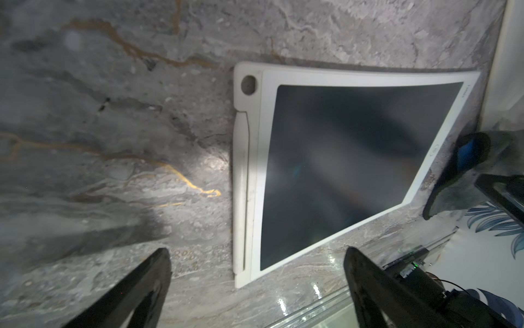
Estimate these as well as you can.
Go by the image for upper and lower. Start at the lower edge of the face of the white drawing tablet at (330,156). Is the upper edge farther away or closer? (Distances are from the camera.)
closer
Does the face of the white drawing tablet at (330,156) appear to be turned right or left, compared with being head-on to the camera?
right
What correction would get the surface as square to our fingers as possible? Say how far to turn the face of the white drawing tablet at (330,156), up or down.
turn it 3° up
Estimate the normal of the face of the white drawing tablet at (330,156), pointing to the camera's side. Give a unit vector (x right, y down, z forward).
x=0.44, y=0.48, z=-0.76
